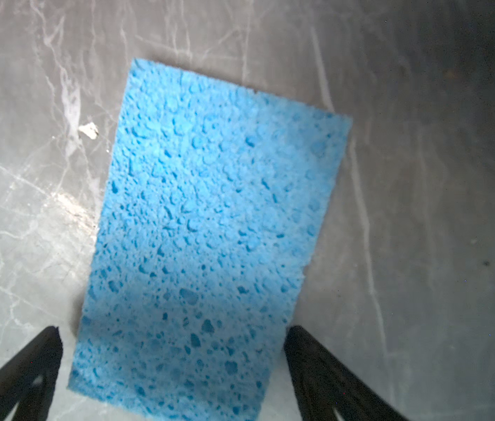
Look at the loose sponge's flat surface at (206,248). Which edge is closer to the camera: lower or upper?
The upper edge.
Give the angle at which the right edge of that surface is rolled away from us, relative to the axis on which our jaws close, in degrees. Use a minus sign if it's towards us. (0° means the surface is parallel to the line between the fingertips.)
-5
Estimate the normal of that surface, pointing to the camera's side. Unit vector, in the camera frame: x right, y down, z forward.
[0.21, 0.14, -0.97]
